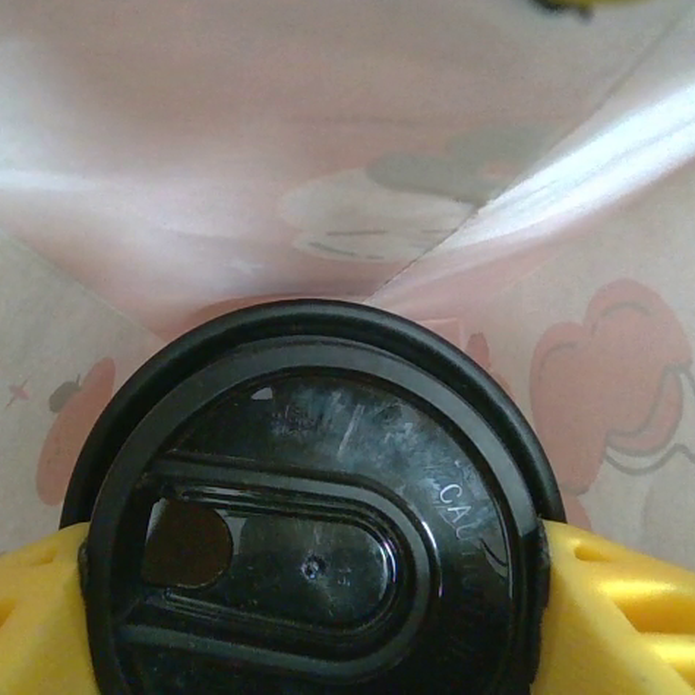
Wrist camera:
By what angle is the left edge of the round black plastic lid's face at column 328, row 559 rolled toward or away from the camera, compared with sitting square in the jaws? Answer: 2° toward the camera.
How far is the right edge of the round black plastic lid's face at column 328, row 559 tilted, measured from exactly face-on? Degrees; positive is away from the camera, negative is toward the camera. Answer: 3
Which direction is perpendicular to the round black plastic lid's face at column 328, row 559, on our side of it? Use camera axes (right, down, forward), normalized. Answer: x=0.08, y=-0.18, z=-0.98
